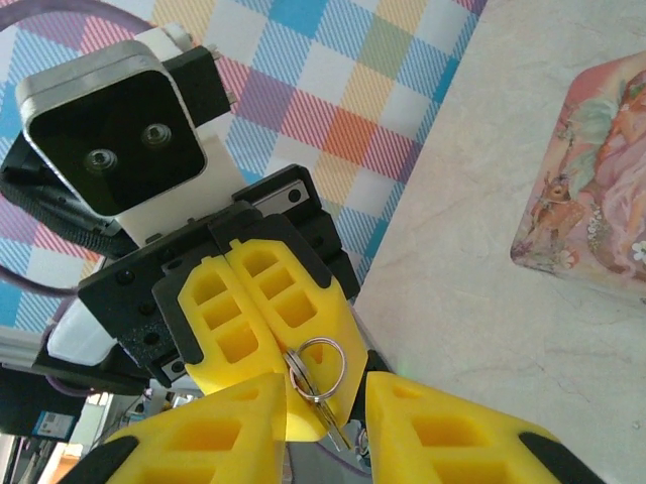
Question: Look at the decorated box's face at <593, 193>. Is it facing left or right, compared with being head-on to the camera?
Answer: Left.

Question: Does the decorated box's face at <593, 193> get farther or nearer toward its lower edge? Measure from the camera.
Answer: Nearer.

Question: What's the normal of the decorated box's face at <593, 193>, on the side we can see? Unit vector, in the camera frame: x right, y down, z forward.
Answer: [-0.89, -0.29, -0.34]

